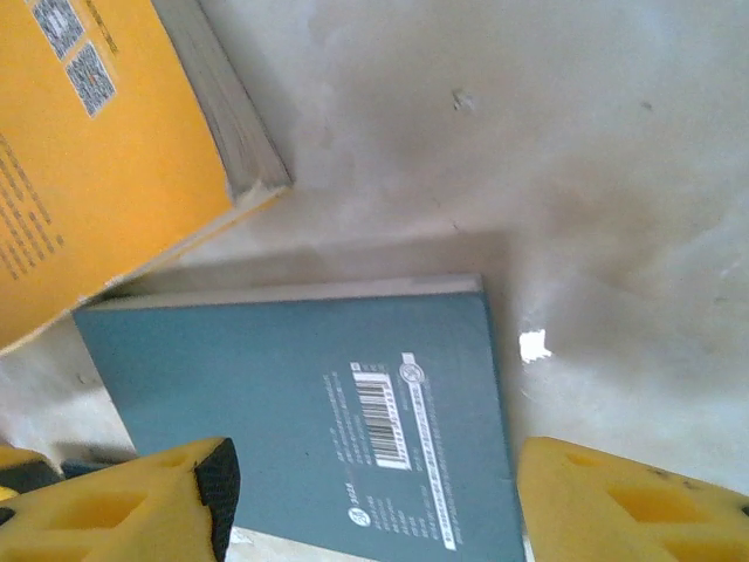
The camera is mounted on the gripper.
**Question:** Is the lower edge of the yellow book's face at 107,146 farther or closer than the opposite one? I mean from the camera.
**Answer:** Farther.

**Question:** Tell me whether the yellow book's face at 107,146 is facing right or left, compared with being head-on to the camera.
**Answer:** Left.

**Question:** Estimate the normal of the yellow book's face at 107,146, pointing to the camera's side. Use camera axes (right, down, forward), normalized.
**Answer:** x=-0.43, y=0.34, z=-0.84

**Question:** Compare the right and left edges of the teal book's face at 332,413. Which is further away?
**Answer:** Left.

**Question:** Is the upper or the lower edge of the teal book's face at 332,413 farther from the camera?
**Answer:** Lower.

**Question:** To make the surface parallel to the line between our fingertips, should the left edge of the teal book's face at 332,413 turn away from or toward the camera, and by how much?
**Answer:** Turn it 24° toward the camera.

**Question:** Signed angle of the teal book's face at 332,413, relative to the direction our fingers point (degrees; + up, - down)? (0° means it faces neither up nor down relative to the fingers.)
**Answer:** 0

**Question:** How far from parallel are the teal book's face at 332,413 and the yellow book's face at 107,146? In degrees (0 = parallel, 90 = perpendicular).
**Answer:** 4°.

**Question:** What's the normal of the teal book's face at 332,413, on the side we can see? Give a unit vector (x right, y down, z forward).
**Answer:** x=-0.40, y=0.40, z=-0.83

